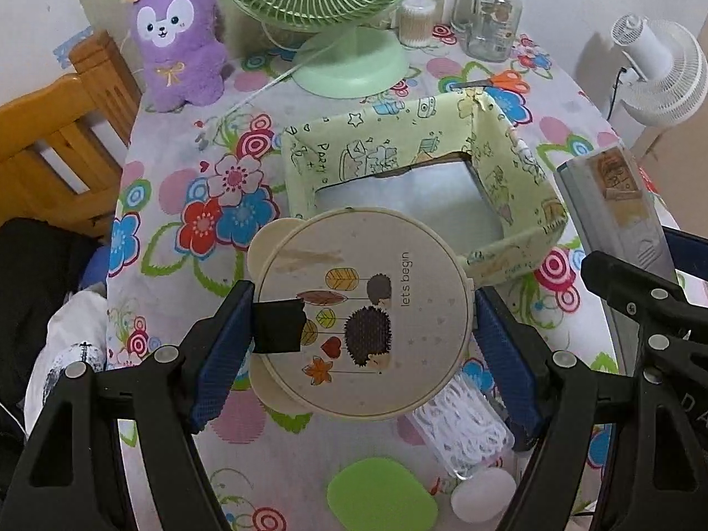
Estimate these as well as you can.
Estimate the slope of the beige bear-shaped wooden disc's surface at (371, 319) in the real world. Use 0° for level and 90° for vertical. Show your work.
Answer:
Normal (right, down, forward): x=-0.04, y=-0.17, z=-0.98
Up: x=-0.05, y=-0.37, z=-0.93
Result: 12°.
